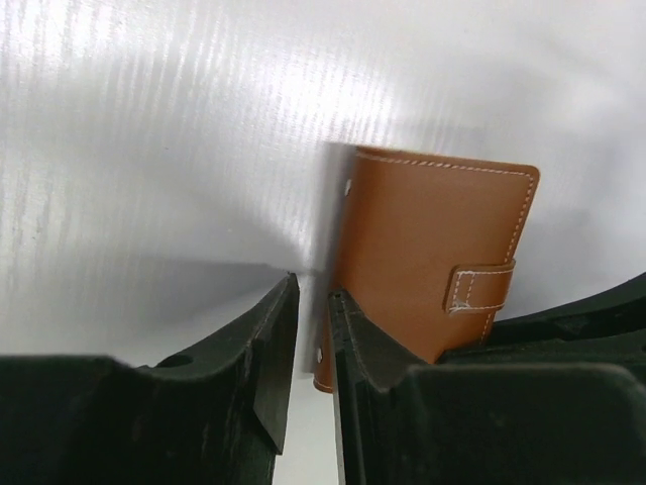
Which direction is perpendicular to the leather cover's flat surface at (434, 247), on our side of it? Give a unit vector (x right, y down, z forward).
[0.16, 0.34, -0.92]
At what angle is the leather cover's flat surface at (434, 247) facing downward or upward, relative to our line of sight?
downward by 23°
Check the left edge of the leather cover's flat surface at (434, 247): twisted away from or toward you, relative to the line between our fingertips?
toward me
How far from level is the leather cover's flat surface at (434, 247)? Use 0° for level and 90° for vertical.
16°
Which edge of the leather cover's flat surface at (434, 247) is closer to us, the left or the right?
the left edge
